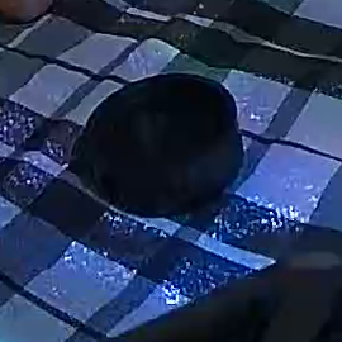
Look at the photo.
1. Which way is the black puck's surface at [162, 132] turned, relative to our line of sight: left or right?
left
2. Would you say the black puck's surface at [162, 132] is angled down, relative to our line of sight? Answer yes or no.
no
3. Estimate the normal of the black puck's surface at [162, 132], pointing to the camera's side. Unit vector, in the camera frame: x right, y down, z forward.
[-0.32, -0.68, -0.66]
